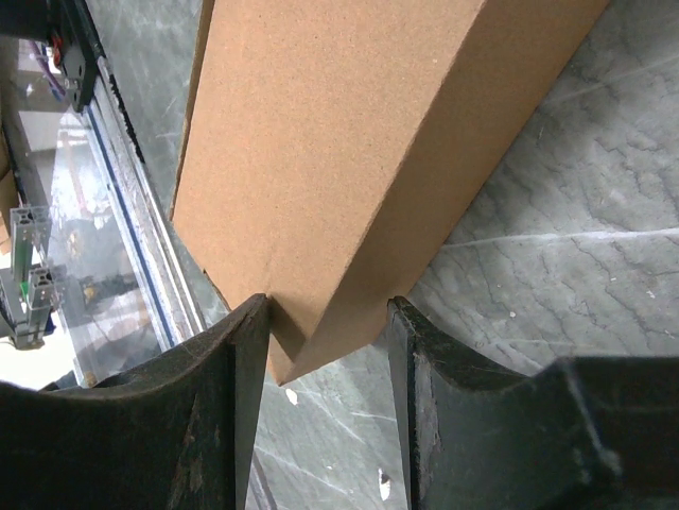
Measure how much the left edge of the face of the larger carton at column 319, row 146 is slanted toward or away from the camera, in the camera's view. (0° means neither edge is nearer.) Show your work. Normal (right, down, forward): [-0.70, 0.20, -0.68]
Result: 47° away from the camera
